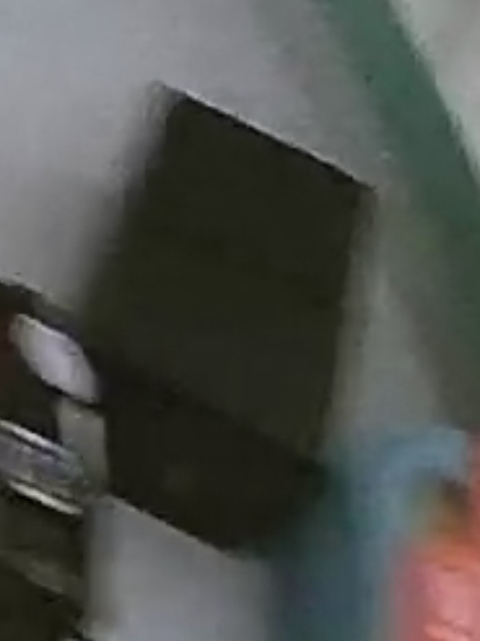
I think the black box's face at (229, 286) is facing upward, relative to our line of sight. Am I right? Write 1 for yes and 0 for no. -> 1
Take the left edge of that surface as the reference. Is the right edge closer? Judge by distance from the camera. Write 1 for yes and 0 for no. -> 0
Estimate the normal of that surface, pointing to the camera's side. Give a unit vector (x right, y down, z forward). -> (0.38, -0.51, -0.77)
